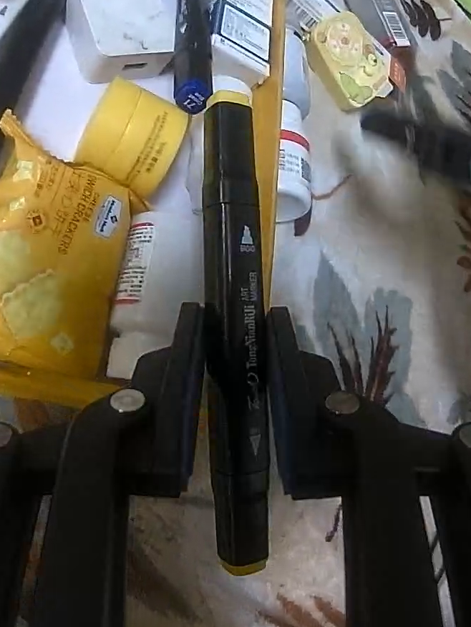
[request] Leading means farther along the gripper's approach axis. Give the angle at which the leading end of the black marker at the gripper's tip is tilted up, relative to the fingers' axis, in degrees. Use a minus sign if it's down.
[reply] 57
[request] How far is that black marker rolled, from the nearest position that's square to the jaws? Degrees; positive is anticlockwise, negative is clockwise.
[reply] 3
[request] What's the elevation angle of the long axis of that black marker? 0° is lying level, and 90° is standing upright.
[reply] 3 deg
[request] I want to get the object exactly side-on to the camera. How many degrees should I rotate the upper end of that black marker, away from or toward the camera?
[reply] turn it toward the camera by 1 deg
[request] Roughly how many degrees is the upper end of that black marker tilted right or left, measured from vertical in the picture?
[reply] left by 2 deg
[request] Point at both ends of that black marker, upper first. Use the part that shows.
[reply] column 226, row 77 and column 244, row 574
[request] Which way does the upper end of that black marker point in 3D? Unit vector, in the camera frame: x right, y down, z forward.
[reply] [-0.04, -1.00, 0.05]
